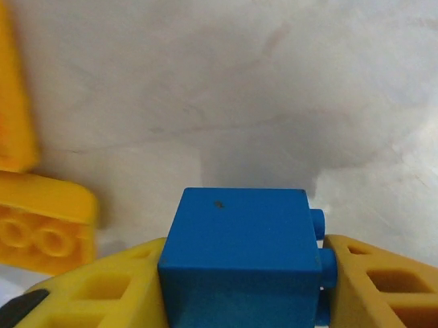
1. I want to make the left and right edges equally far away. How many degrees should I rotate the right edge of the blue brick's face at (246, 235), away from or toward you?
0 degrees
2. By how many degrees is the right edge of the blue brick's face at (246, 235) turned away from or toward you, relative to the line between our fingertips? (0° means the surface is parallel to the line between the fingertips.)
away by 1 degree
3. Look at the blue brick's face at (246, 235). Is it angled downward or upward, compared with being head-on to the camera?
up
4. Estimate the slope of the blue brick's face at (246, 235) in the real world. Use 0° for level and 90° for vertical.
88 degrees
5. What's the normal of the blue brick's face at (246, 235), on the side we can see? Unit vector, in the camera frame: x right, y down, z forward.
x=-0.04, y=-0.87, z=-0.49
